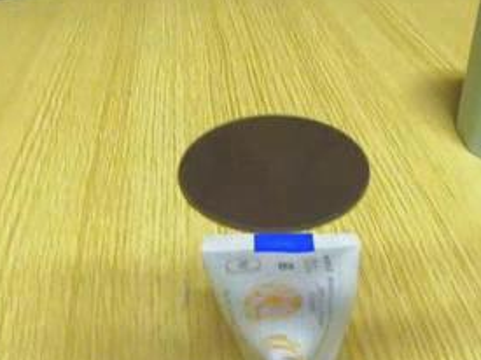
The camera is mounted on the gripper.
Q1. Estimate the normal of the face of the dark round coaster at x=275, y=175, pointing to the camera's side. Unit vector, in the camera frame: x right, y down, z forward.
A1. (-0.04, -0.74, -0.68)

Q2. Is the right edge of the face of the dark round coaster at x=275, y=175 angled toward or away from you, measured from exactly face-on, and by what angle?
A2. 0°

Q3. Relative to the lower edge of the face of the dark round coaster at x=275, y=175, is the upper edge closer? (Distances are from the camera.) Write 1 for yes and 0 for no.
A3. 0

